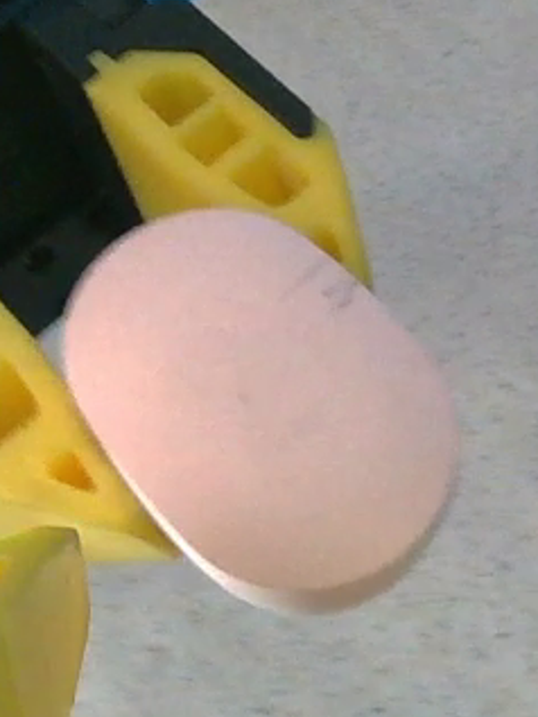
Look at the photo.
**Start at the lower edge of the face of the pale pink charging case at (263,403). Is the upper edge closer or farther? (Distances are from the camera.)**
Farther

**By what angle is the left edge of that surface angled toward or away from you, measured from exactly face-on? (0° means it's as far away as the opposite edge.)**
8 degrees away

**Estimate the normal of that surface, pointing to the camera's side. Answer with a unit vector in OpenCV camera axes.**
x=-0.12, y=-0.39, z=-0.91

